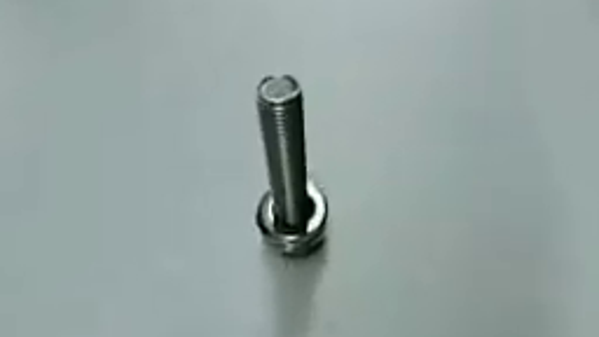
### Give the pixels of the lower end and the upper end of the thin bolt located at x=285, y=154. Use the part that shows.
x=295, y=233 and x=275, y=75

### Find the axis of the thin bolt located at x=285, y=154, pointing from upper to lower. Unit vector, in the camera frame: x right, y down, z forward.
x=0.06, y=0.63, z=0.78

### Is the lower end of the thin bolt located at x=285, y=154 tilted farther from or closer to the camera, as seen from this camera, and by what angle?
farther from the camera by 51 deg

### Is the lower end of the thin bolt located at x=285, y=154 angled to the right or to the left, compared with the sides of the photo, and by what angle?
to the right by 7 deg

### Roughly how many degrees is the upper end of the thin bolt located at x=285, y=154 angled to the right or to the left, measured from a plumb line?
0 deg

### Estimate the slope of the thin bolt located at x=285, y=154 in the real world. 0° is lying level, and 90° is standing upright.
89 deg

